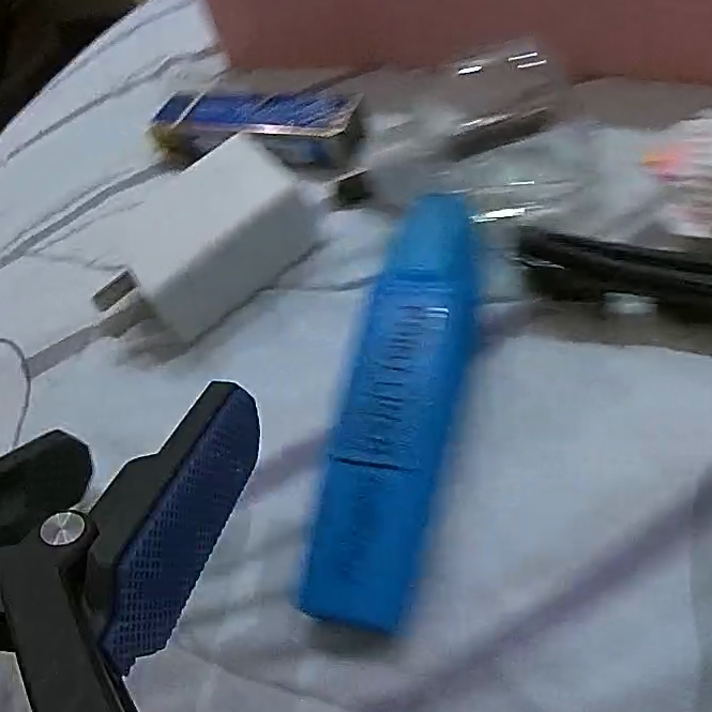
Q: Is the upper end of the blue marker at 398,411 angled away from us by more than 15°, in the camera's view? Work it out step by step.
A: Ends: upper 454,195; lower 345,624
Axis, lower to upper (right, down, forward): (0.27, -0.87, 0.41)
Result: yes
